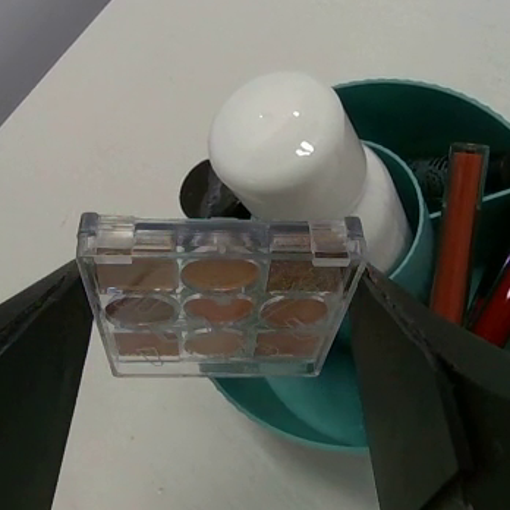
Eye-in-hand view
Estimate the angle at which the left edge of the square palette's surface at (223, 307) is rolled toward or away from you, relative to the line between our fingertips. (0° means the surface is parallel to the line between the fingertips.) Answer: 1 degree toward
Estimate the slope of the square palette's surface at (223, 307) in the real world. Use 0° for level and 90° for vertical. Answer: 76 degrees
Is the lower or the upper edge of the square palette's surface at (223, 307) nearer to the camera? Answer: upper
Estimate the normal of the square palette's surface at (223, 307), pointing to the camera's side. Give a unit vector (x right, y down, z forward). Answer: x=0.01, y=0.79, z=-0.61
